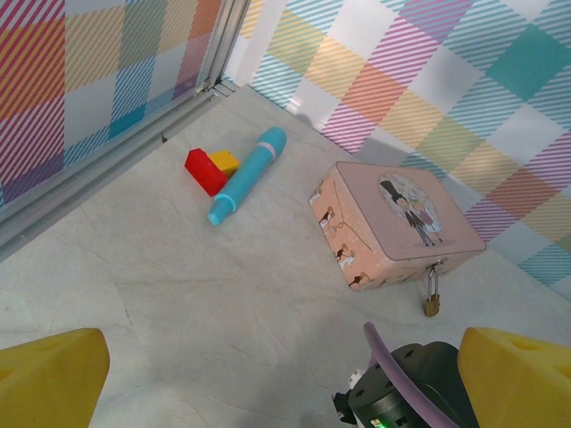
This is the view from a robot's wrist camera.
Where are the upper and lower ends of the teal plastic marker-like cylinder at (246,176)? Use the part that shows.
(282,129) and (211,223)

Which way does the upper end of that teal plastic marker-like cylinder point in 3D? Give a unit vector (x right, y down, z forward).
[0.35, -0.64, 0.68]

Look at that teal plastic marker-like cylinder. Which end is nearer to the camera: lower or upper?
The lower end

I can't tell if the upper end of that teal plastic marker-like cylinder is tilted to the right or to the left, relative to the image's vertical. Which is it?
To the right

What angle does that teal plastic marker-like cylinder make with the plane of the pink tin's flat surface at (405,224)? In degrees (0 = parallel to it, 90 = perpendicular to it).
4 deg

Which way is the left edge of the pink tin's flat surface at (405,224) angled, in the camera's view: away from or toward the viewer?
Toward the viewer

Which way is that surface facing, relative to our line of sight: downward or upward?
Upward

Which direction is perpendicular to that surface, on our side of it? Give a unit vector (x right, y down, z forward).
[0.43, -0.60, -0.68]

